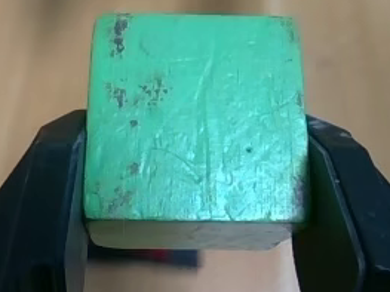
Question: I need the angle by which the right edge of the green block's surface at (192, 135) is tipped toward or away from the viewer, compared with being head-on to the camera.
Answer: away from the viewer by 4 deg

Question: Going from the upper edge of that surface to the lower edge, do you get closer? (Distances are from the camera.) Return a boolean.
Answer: true

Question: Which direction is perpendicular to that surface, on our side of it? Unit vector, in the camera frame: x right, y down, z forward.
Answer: (0.07, -0.32, -0.94)

